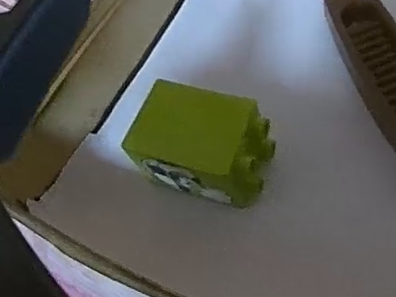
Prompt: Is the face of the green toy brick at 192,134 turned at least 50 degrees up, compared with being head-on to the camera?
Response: nope

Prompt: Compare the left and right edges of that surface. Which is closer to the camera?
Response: the right edge

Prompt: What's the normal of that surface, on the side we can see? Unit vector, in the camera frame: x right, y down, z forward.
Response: (-0.25, -0.44, -0.86)

